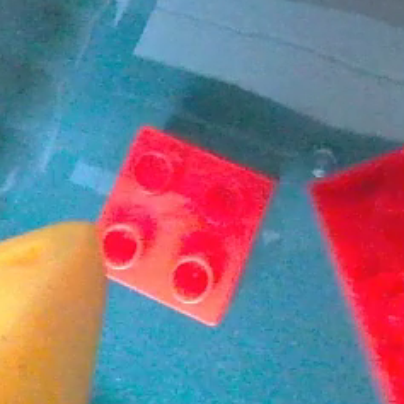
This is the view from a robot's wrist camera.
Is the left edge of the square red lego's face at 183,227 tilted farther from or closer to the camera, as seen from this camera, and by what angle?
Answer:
Farther from the camera by 11 degrees
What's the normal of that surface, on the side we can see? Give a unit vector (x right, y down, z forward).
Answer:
(-0.16, 0.02, -0.99)
